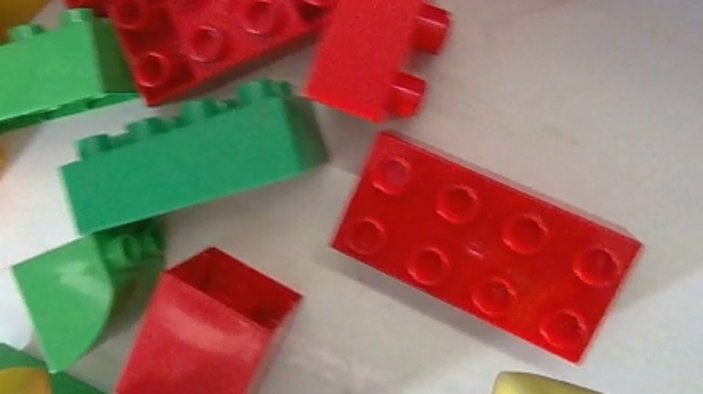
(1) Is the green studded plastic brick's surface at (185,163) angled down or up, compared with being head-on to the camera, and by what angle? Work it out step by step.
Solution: Normal (right, down, forward): x=-0.17, y=0.15, z=-0.97
Result: 7° down
